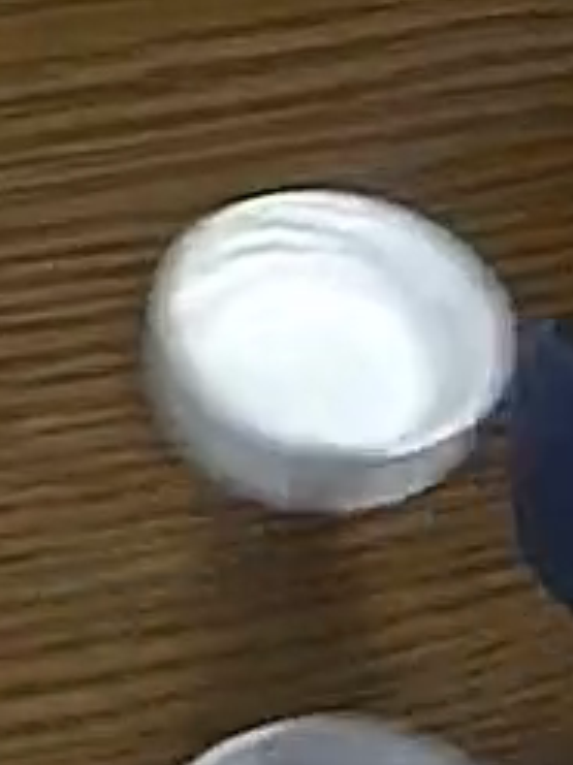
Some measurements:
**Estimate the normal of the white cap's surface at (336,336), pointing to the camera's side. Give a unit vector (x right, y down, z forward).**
(0.21, -0.54, -0.81)

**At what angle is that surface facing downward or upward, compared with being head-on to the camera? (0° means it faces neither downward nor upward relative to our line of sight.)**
35 deg upward

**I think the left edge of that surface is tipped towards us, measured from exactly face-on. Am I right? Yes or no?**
Yes

